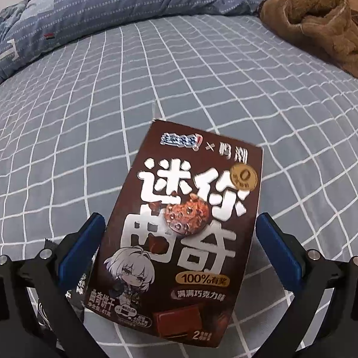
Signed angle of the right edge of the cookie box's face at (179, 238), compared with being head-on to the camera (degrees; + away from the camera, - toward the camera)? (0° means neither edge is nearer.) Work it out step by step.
Normal (right, down, forward): (-0.02, -0.40, -0.91)
Result: -1
